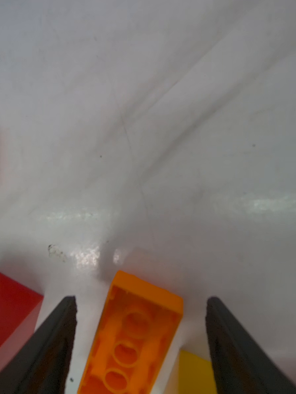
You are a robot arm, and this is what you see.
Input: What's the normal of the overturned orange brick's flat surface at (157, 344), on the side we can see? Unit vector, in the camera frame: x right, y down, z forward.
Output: (-0.10, 0.20, -0.97)
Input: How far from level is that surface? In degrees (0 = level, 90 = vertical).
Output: 3°
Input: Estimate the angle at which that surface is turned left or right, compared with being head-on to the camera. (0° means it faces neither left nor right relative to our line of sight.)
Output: left by 6°
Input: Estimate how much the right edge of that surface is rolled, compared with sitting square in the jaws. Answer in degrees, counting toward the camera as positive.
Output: 7
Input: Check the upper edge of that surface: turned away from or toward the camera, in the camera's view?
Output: toward
